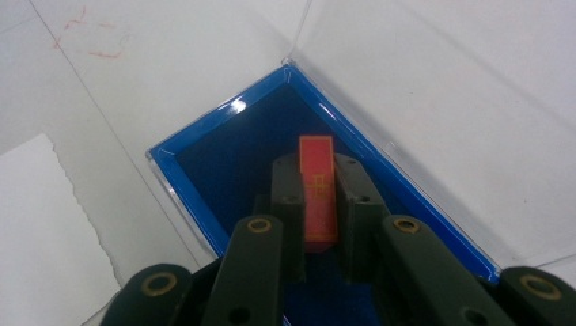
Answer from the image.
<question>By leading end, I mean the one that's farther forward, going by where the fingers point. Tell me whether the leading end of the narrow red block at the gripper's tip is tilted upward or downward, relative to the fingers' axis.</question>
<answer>Upward</answer>
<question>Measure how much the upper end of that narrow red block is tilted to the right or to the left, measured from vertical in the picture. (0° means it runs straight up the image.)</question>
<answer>To the left by 4°</answer>
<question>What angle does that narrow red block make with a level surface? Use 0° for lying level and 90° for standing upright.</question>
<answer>1°</answer>
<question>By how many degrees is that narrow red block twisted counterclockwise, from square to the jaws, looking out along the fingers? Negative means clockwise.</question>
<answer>2</answer>
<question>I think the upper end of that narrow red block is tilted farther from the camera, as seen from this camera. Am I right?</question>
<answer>Yes</answer>
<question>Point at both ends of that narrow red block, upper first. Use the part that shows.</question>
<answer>x=315, y=135 and x=322, y=251</answer>
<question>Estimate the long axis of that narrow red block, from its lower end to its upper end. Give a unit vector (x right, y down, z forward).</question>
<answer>(-0.02, -0.92, 0.39)</answer>
